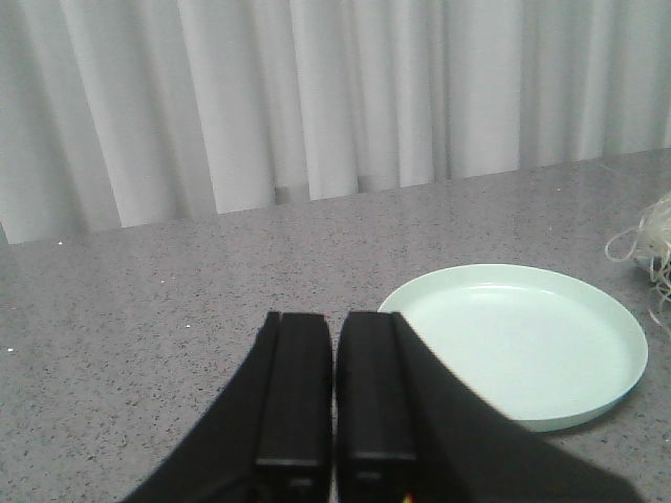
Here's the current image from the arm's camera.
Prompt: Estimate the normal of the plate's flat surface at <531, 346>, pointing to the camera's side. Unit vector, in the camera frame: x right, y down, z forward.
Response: [-0.13, -0.89, -0.45]

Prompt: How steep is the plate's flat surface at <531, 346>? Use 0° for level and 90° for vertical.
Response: 1 degree.

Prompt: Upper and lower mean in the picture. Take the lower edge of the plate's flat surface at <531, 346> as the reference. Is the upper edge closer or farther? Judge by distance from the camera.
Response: Farther.

